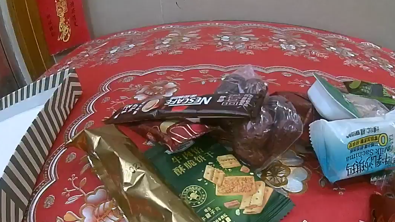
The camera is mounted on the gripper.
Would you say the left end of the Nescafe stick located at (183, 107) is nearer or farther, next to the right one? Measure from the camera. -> farther
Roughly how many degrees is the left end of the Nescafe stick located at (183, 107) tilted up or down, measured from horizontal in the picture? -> down by 4°
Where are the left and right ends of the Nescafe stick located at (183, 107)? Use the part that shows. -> (104, 116) and (262, 105)
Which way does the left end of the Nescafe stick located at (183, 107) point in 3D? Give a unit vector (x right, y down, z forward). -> (-0.84, 0.03, 0.55)
